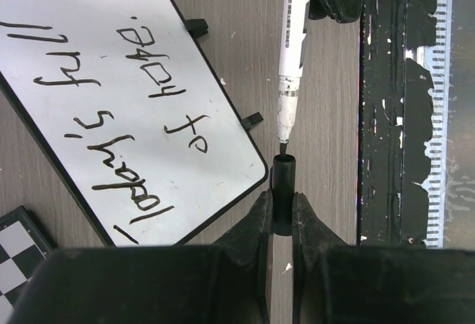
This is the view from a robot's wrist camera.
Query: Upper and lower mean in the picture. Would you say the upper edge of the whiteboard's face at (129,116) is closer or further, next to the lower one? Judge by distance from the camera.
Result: Further
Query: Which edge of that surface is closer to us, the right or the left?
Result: Left
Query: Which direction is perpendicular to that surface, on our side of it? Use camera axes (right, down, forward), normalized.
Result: x=0.61, y=-0.33, z=-0.72
